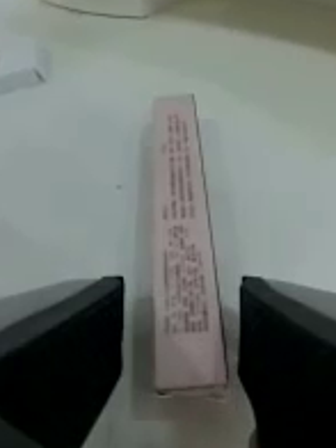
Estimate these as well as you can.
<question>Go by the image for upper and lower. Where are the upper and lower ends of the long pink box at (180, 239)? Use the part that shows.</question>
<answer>(171, 95) and (192, 395)</answer>
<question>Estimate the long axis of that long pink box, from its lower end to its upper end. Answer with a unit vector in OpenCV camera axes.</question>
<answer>x=-0.03, y=-0.84, z=0.54</answer>
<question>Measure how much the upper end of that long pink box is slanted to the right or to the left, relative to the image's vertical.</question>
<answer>4° to the left</answer>
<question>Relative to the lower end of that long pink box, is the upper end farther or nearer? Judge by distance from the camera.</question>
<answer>Farther</answer>
